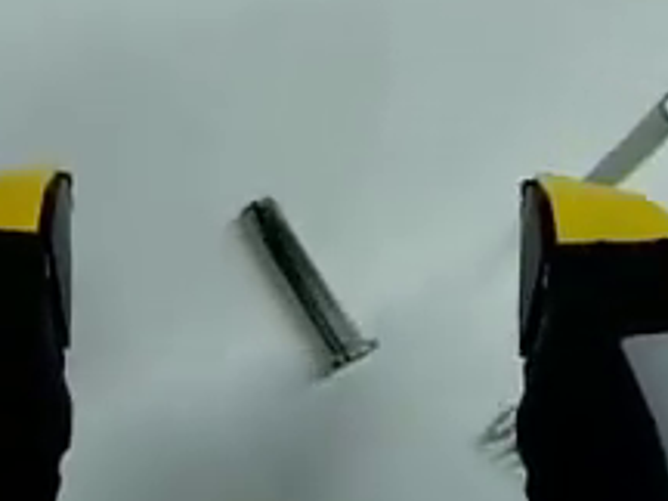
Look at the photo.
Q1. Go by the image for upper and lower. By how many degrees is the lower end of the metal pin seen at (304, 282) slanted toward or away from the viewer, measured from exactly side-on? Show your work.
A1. Ends: lower (356, 361); upper (254, 201)
Axis, upper to lower (right, down, forward): [0.52, 0.84, -0.15]
Result: 8° toward

